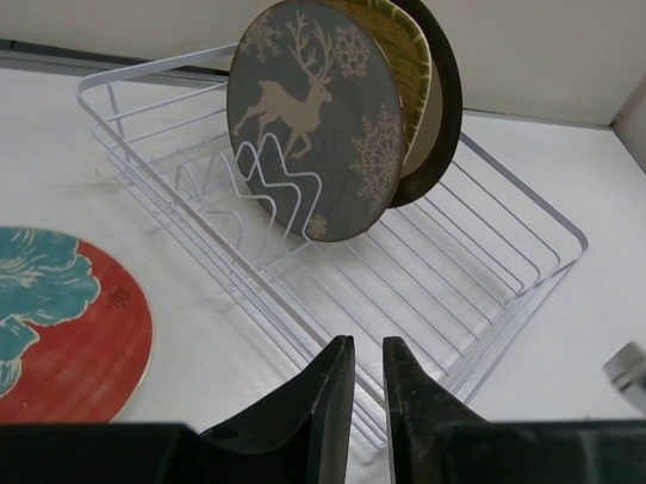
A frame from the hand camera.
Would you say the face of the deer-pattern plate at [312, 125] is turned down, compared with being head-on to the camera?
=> Yes.
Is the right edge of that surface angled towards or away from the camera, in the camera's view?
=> Towards the camera.
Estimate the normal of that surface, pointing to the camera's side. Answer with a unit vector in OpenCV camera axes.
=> x=-0.65, y=0.30, z=-0.70
